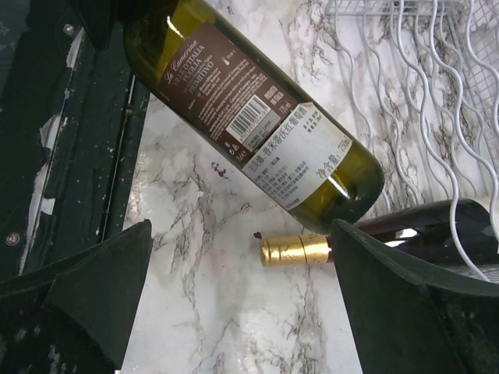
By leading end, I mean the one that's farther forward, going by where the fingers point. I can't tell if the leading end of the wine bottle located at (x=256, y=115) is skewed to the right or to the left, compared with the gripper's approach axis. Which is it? Left.
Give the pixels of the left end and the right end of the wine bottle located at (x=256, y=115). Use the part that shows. (x=132, y=1) and (x=363, y=215)
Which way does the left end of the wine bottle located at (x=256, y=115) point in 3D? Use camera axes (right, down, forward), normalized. x=-0.74, y=-0.67, z=-0.07
